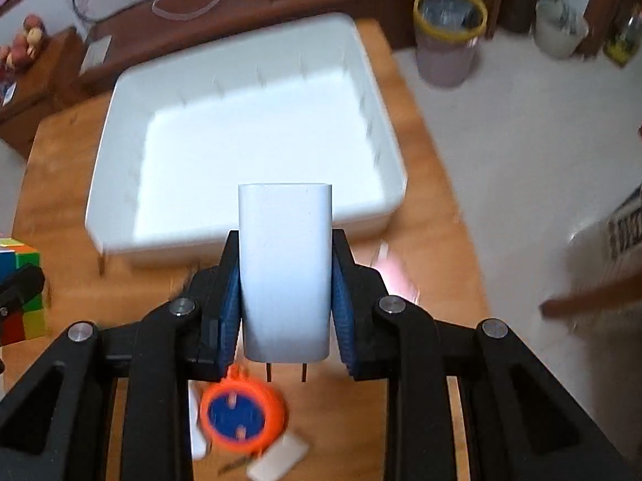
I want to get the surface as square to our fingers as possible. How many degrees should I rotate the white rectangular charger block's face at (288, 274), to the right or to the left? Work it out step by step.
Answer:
Normal (right, down, forward): (0.13, 0.15, -0.98)
Fingers: (-0.09, -0.49, 0.87)
Result: turn it left by 2°
